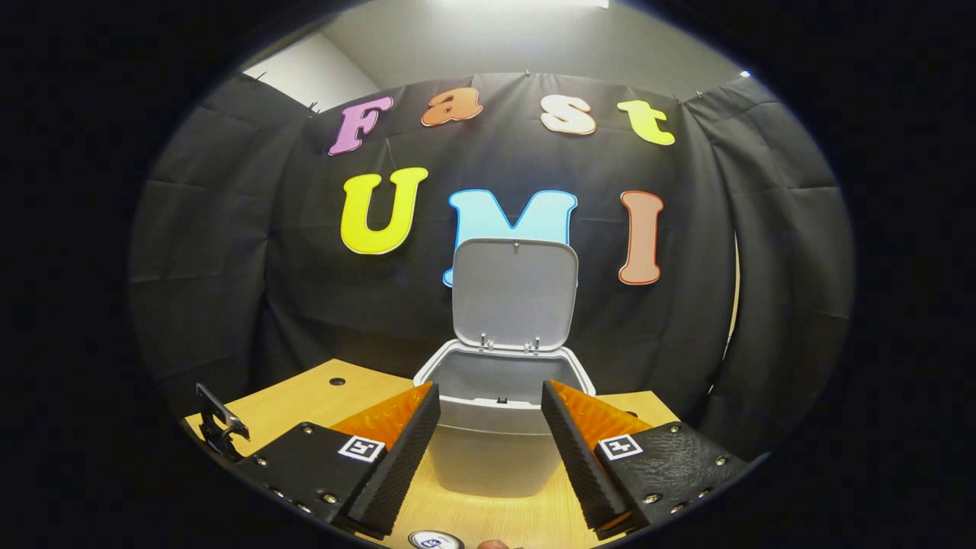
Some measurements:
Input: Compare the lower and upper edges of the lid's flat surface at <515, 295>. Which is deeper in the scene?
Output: The lower edge.
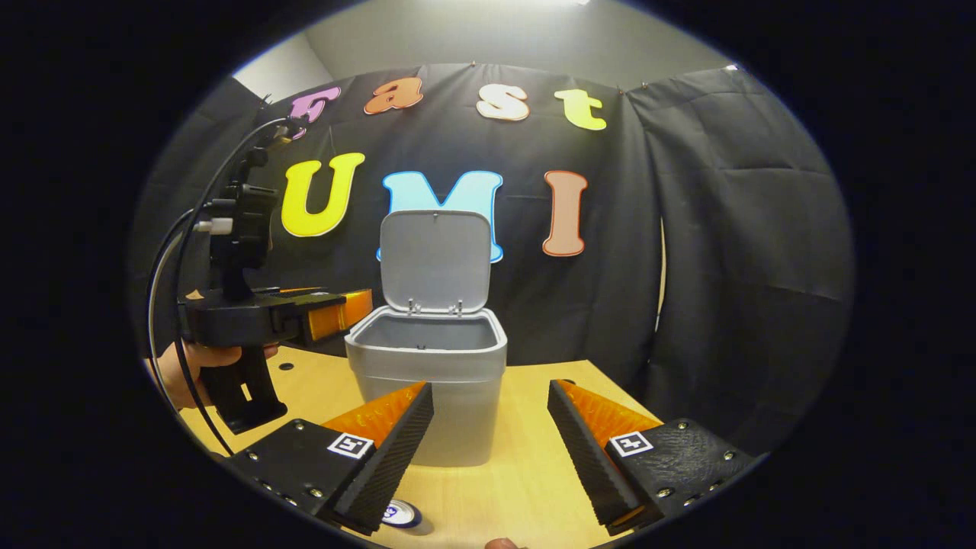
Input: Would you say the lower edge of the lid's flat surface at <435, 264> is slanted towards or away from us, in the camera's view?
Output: Away from us.
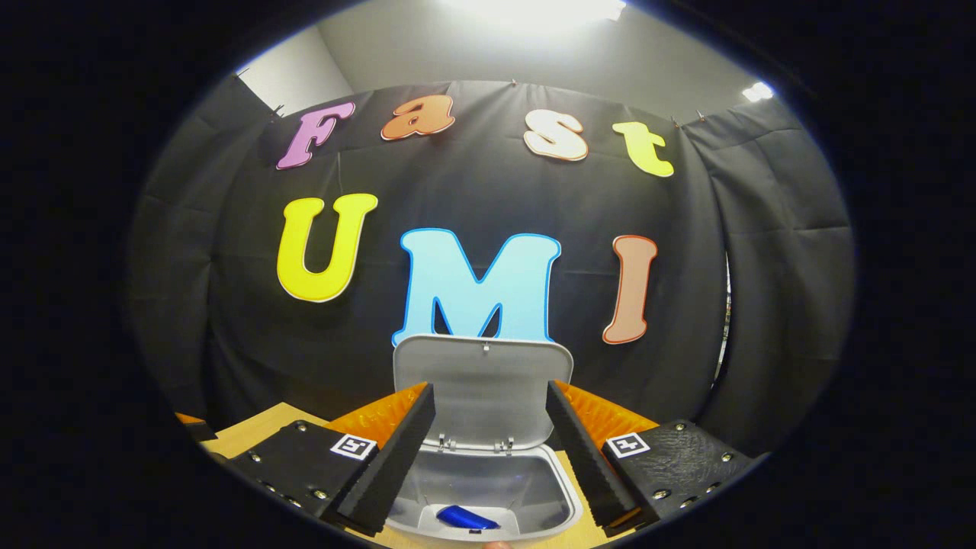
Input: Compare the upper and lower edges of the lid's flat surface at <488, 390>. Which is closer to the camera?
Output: The upper edge.
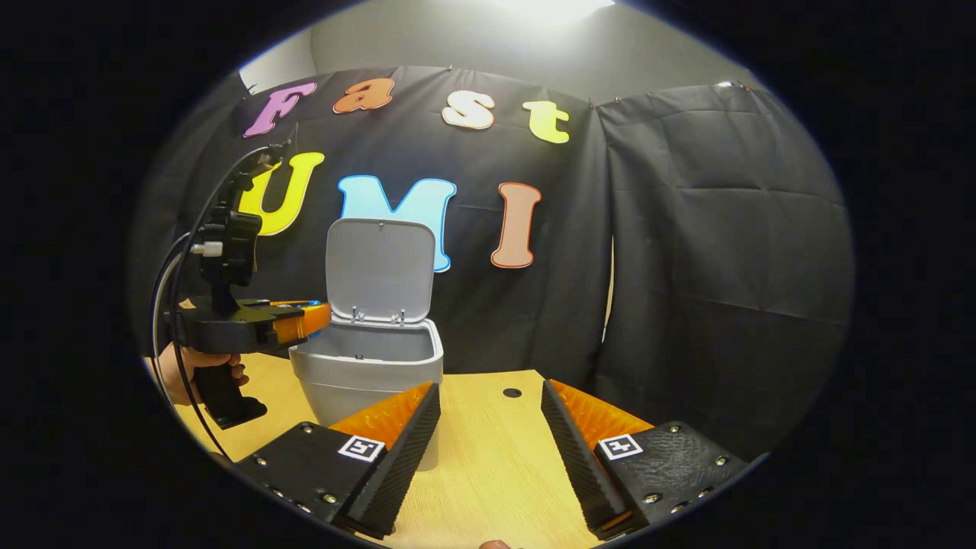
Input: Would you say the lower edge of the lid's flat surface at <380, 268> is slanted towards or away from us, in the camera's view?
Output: Away from us.
